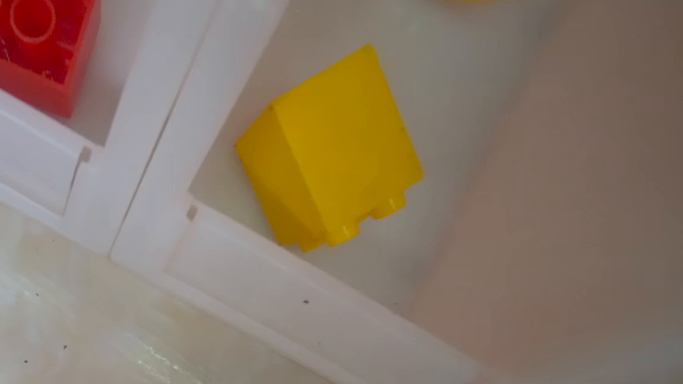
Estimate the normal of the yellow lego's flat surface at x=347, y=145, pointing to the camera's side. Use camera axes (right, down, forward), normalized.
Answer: [0.52, -0.18, -0.84]
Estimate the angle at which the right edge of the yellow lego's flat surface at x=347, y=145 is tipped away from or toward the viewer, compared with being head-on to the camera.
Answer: away by 32 deg
